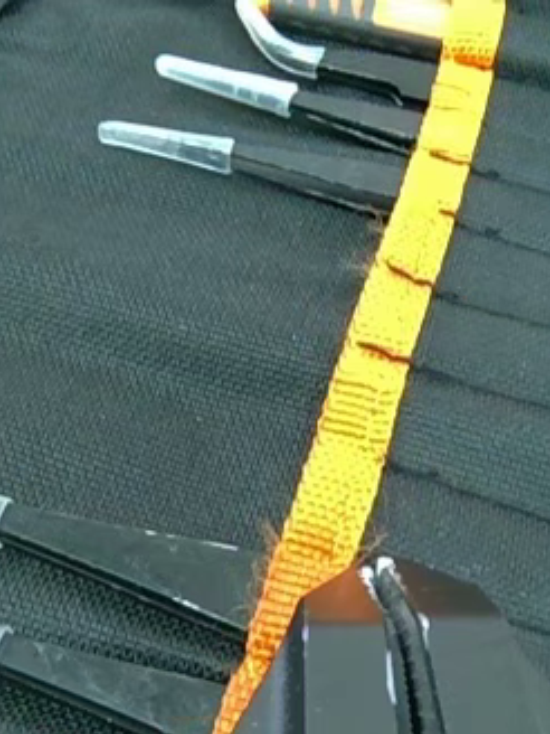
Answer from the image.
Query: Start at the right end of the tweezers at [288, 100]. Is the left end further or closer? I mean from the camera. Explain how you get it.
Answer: Ends: left [155, 64]; right [417, 135]
Axis, right to left (right, down, forward): [-0.92, -0.30, 0.25]
Result: further
